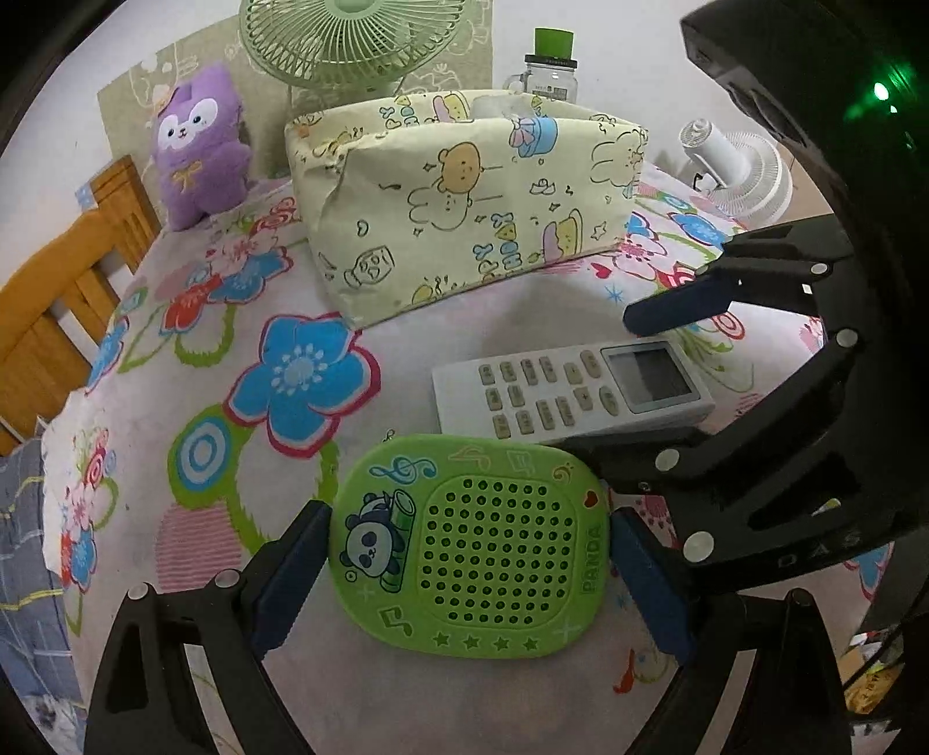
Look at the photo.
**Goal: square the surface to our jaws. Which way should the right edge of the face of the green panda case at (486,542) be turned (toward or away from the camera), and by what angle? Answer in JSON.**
{"turn": "toward", "degrees": 1}

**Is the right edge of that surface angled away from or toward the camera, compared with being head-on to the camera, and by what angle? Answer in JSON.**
{"direction": "away", "degrees": 5}

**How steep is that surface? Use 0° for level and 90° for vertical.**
14°

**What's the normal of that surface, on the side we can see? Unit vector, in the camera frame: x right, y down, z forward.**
(0.02, -0.41, -0.91)

